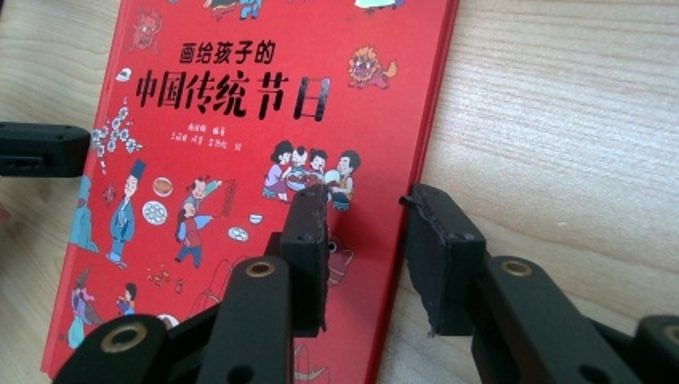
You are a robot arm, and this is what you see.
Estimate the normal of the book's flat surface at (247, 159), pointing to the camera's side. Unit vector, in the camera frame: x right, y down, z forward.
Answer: (-0.43, -0.11, -0.90)
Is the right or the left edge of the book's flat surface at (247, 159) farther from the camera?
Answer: left
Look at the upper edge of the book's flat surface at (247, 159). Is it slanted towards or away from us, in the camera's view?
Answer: away
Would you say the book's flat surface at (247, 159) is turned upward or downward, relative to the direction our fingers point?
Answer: up
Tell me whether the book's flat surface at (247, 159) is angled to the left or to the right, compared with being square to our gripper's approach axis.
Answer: left
